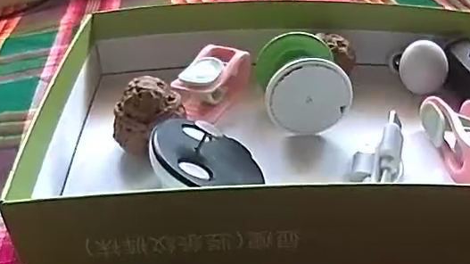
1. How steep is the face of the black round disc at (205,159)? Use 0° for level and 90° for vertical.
30 degrees.
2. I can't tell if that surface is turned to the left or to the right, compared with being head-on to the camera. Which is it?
To the right.
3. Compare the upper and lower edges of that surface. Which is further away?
The upper edge.
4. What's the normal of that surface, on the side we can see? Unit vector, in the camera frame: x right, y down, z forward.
(0.47, -0.80, -0.37)
